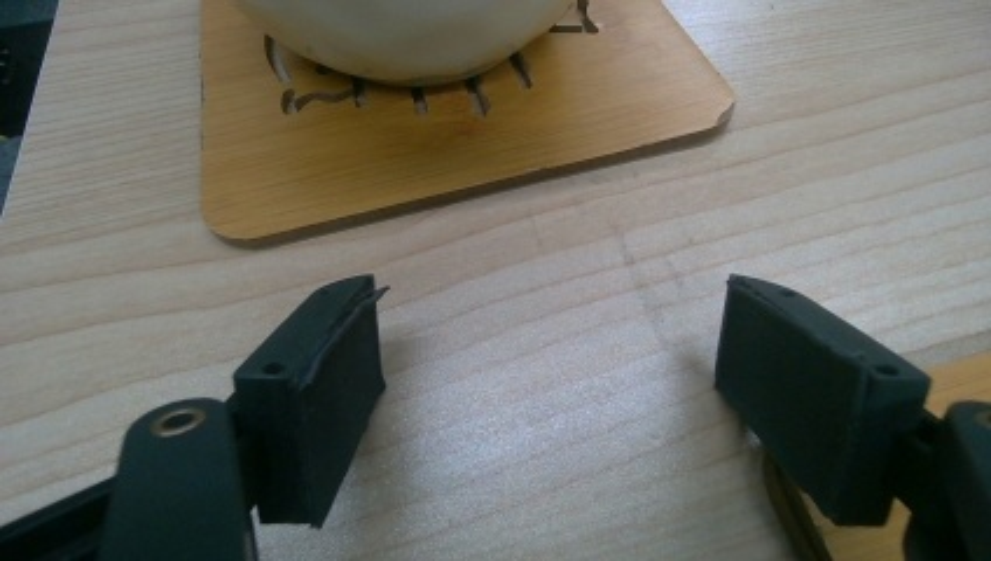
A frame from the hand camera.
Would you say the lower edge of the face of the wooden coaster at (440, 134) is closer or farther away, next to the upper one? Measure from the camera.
Closer
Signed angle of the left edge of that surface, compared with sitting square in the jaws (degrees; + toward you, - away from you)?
-1
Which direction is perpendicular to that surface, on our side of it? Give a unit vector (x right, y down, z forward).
[-0.02, -0.48, -0.88]
